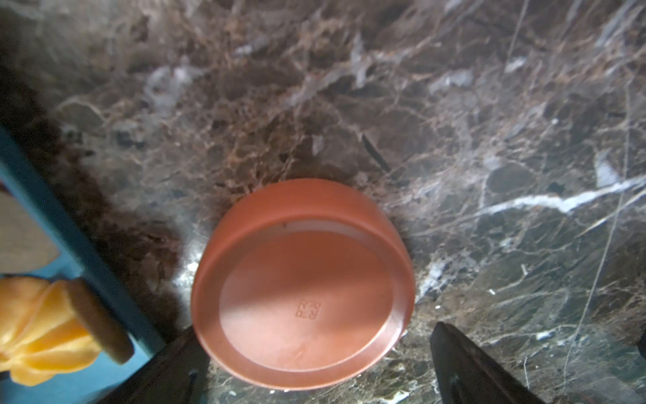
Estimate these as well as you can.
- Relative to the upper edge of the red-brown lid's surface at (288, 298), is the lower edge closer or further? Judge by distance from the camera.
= further
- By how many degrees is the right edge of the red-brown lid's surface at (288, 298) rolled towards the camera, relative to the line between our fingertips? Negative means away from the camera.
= -7
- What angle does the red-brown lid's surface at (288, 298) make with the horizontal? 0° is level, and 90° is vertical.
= 1°
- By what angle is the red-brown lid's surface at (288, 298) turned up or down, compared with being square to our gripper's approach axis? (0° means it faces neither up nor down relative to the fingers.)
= up by 2°
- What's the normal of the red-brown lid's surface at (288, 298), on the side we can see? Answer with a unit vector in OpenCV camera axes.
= (0.13, 0.39, -0.91)
